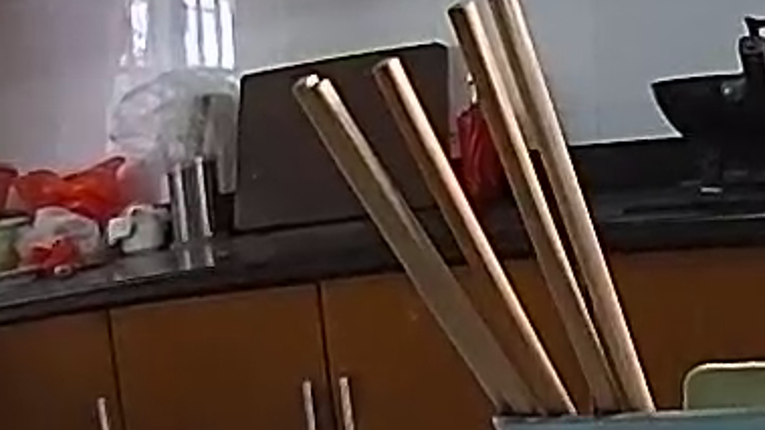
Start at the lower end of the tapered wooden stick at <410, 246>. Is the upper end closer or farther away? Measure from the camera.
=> closer
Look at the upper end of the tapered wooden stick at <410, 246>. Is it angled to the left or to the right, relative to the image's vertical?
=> to the left
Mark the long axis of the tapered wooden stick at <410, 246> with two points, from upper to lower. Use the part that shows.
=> <304, 76> and <521, 415>
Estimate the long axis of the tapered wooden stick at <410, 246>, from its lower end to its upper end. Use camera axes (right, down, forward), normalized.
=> x=-0.54, y=-0.82, z=-0.21
